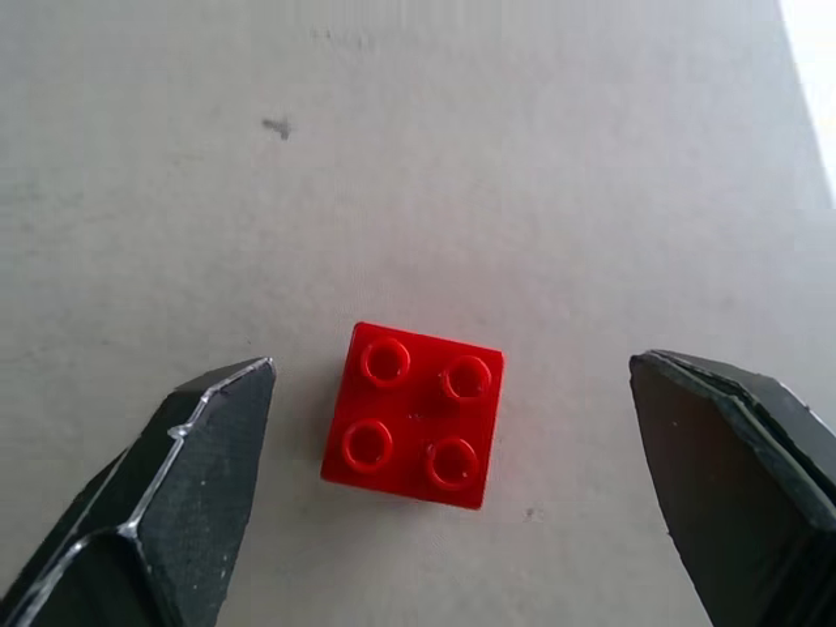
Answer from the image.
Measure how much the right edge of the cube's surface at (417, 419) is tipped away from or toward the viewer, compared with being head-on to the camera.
Away from the viewer by 5 degrees
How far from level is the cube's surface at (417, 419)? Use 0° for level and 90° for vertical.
4 degrees
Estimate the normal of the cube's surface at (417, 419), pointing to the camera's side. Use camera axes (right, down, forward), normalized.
(0.08, -0.20, -0.98)
